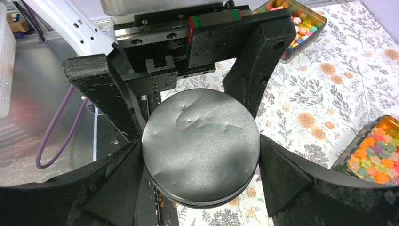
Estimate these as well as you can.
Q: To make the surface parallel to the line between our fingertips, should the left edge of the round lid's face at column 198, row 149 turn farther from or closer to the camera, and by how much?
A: Turn it farther from the camera by 2 degrees
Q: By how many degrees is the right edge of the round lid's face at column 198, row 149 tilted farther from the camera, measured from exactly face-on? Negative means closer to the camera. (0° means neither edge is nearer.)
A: 1
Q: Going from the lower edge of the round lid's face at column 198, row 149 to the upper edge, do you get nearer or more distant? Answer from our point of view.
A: More distant
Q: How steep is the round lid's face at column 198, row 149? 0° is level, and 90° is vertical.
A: 3 degrees
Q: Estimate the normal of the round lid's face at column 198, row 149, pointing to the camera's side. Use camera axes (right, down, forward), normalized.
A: [0.02, -0.43, -0.90]
